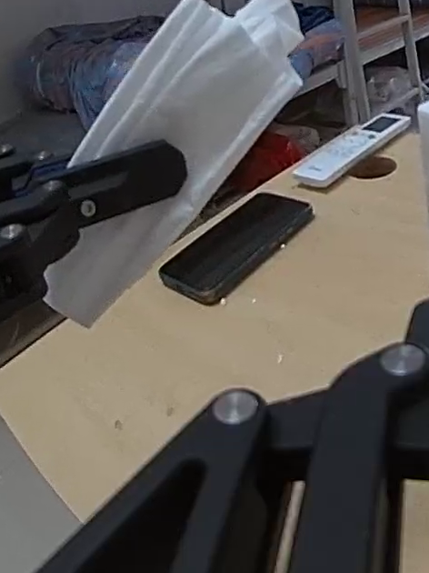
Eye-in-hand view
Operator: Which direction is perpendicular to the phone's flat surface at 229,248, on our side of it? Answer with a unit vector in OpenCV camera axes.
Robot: x=-0.29, y=-0.78, z=-0.56
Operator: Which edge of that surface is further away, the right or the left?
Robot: The left edge
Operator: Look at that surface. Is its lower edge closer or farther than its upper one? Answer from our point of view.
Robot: Closer
